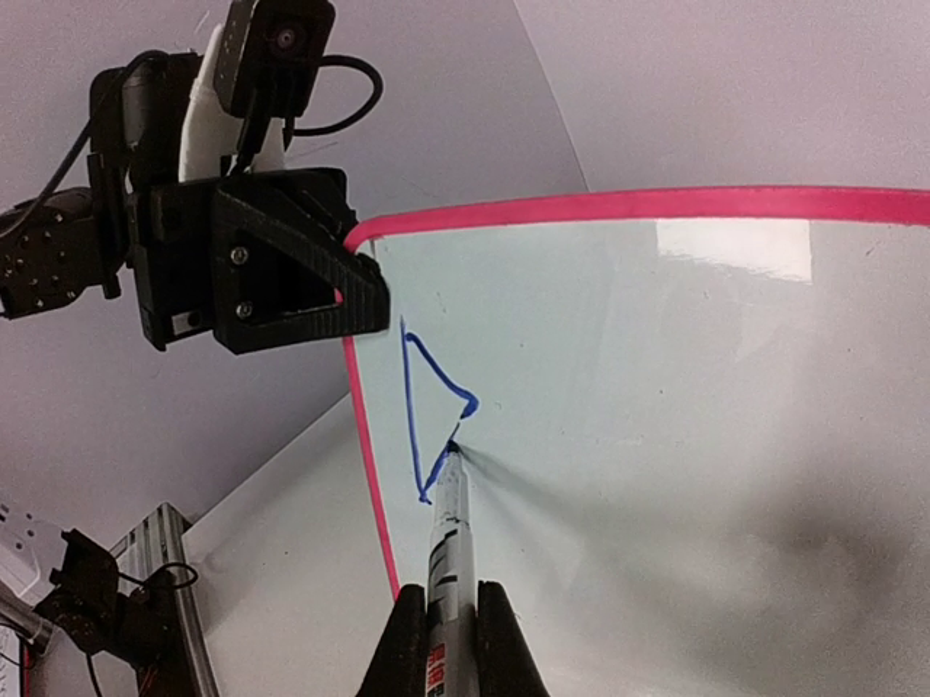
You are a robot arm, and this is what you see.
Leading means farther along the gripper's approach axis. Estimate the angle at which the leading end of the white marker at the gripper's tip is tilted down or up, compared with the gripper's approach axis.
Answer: 10° down
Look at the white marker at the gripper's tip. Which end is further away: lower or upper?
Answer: Upper
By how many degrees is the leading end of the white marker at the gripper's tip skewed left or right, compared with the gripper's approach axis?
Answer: 0°
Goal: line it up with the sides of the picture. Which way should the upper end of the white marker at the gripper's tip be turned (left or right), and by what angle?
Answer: 0°
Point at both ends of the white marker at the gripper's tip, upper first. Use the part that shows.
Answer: x=452, y=445 and x=451, y=696
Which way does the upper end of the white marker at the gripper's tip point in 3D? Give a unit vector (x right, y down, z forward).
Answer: (-0.02, -0.28, 0.96)
